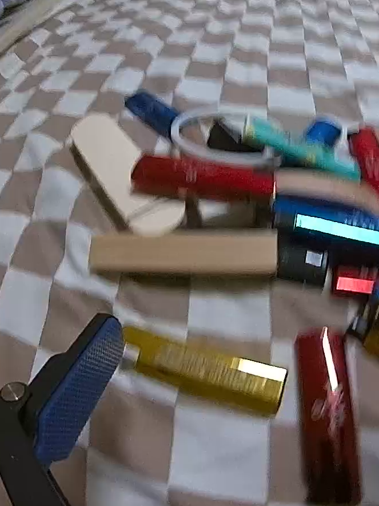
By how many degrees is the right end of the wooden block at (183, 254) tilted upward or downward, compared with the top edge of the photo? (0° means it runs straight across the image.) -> 0 deg
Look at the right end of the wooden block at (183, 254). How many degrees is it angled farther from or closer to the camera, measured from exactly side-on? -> closer by 16 deg
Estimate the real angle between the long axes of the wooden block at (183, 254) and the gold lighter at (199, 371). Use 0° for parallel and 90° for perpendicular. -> 16 deg
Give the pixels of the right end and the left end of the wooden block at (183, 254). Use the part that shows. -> (277, 253) and (89, 253)
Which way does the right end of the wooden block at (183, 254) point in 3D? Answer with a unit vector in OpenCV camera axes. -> (0.97, -0.01, -0.23)
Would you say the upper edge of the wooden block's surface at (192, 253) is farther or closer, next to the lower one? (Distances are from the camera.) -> farther
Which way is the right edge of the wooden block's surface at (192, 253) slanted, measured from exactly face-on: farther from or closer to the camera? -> closer
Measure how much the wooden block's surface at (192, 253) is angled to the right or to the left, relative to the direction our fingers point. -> left by 3 deg
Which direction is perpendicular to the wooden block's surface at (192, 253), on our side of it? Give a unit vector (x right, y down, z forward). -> (-0.23, -0.29, -0.93)
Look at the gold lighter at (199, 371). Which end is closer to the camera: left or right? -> right
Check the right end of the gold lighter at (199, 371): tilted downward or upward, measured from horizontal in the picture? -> down
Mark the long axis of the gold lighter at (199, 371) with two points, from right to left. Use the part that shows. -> (282, 396) and (118, 340)
